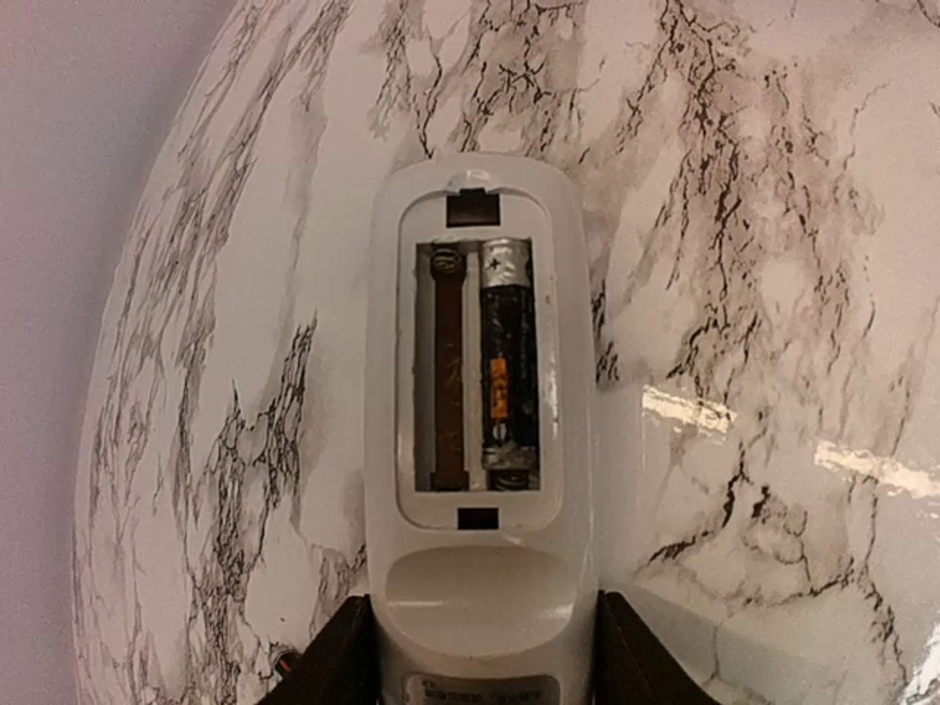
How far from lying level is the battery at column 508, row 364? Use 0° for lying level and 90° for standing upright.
2°.
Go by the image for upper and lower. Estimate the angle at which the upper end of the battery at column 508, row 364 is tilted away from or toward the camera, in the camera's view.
10° away.
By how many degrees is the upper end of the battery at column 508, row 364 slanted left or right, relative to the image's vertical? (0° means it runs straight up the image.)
1° left.
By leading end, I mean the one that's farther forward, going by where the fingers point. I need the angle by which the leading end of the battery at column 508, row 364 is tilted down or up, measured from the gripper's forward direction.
57° up.
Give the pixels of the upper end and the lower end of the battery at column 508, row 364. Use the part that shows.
column 506, row 238 and column 509, row 489
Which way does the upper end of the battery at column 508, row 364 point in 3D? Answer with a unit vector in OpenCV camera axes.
x=0.00, y=-0.98, z=0.18
